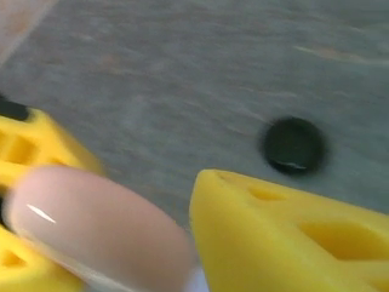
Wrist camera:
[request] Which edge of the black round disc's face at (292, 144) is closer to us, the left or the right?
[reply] Right
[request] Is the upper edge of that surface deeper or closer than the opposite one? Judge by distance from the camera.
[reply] Deeper
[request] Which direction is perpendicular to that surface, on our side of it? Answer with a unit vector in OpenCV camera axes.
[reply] (-0.35, -0.40, -0.85)
